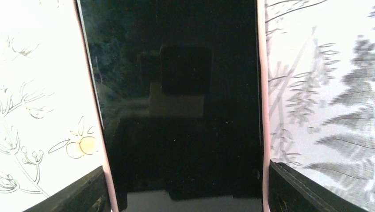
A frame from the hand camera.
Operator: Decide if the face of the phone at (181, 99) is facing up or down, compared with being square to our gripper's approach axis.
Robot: up
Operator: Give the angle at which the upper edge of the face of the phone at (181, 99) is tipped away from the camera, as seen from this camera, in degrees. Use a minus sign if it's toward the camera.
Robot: -6
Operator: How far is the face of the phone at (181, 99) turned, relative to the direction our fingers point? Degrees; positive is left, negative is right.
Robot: -6
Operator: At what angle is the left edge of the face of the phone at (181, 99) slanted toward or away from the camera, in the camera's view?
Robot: toward by 2 deg
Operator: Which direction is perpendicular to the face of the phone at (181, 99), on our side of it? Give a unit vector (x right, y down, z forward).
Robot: [0.07, 0.13, -0.99]
